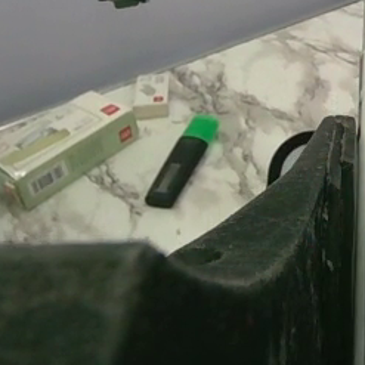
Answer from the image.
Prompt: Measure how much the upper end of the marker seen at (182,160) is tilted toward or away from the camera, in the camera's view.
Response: 41° away from the camera

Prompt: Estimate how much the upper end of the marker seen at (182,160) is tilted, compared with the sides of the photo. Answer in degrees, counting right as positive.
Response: 32

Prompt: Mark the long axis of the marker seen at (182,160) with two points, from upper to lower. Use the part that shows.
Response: (210,115) and (153,207)

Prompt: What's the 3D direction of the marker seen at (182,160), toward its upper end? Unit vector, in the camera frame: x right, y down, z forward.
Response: (0.38, -0.67, 0.63)

